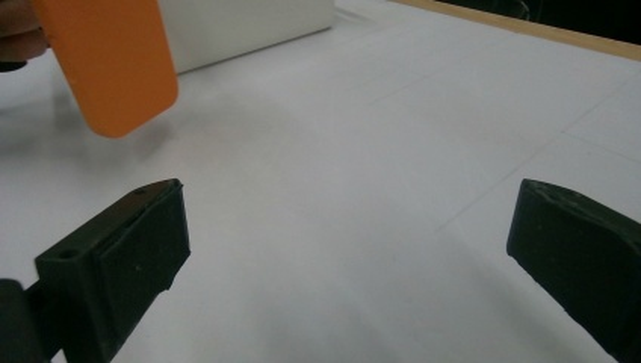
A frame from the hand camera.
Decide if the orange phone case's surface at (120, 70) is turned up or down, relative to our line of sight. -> Down.
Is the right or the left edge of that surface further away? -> Right.
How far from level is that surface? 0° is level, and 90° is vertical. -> 89 degrees.
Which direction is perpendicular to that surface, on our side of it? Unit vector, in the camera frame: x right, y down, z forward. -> x=0.86, y=0.33, z=-0.39
